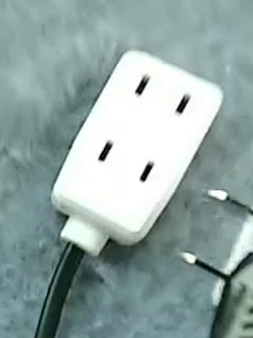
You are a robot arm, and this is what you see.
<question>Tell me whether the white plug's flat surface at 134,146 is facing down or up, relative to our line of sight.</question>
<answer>up</answer>
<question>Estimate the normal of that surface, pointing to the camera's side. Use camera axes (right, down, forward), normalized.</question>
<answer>[0.06, -0.22, -0.97]</answer>
